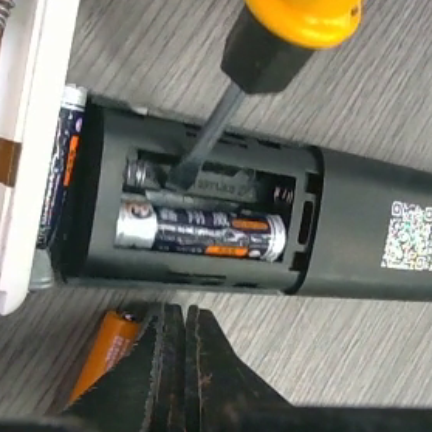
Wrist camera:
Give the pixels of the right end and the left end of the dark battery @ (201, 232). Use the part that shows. (286, 240) and (116, 225)
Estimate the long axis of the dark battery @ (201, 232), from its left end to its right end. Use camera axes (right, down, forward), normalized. [0.83, 0.09, 0.56]
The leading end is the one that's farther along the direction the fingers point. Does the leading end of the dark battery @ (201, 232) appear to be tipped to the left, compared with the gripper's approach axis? no
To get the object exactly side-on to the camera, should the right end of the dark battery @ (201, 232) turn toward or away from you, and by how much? turn it 33° toward me
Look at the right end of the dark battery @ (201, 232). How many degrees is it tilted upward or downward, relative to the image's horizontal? 5° down
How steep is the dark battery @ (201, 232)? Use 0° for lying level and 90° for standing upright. 1°
